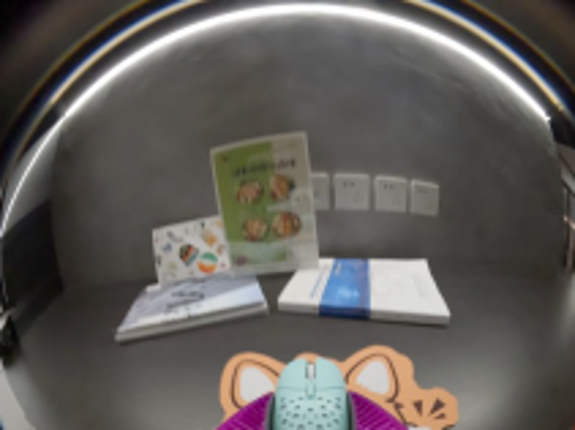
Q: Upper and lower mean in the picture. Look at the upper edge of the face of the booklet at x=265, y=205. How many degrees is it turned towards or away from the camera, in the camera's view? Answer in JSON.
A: {"direction": "towards", "degrees": 5}
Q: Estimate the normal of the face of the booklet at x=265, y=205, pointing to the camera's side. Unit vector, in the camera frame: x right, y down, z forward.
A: (-0.07, 0.12, -0.99)
